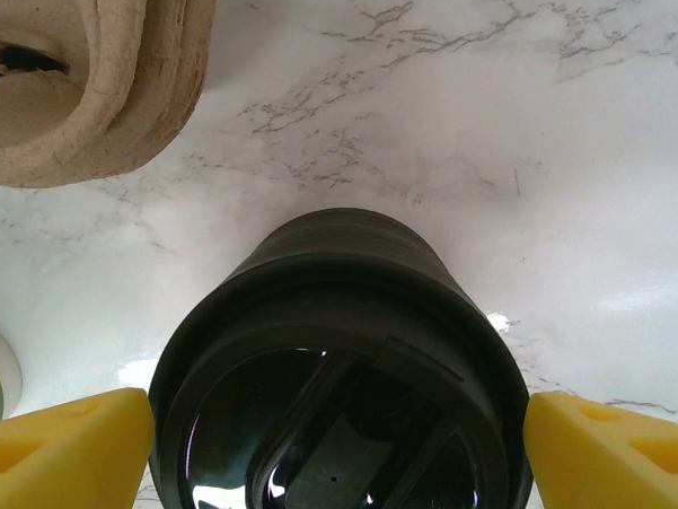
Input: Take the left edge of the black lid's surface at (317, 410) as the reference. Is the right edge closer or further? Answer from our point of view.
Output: Closer.
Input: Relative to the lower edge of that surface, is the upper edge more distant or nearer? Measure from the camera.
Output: Nearer.
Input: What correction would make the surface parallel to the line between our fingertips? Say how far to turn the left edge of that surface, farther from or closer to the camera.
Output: Turn it 5 degrees closer to the camera.
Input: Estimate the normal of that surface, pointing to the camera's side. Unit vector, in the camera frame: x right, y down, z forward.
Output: x=-0.09, y=0.21, z=-0.97
